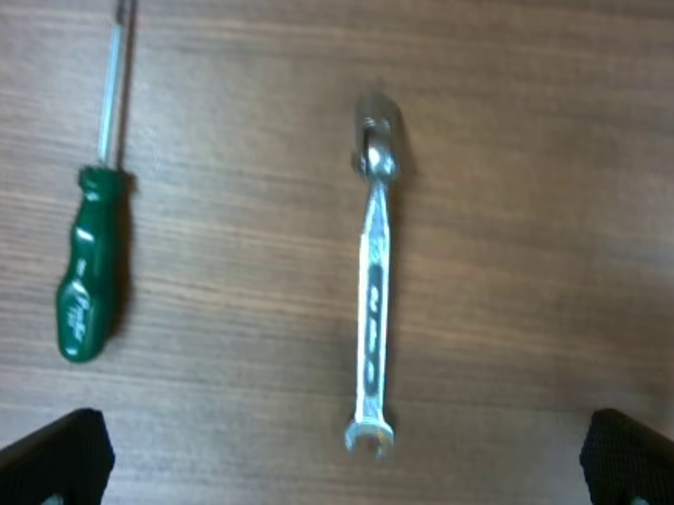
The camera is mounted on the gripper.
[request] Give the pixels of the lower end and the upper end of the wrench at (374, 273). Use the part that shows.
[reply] (367, 457) and (381, 93)
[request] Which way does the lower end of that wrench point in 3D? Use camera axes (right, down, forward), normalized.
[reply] [-0.02, 0.96, 0.27]
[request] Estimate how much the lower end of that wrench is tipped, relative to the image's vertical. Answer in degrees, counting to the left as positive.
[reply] 2
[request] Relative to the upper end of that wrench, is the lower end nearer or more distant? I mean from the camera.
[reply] More distant
